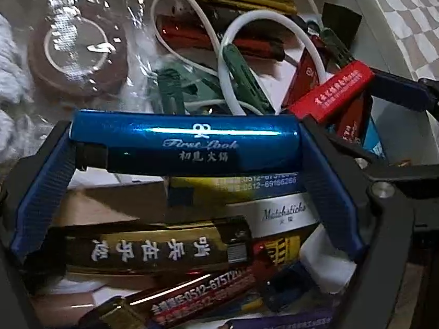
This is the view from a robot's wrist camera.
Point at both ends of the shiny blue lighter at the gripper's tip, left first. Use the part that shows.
(69, 138) and (300, 145)

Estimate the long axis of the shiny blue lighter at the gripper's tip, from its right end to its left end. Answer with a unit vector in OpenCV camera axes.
(-0.99, -0.01, -0.11)

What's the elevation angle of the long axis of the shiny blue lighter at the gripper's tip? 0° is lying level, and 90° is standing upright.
17 deg

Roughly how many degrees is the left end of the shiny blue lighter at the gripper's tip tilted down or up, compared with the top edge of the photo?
2 deg up

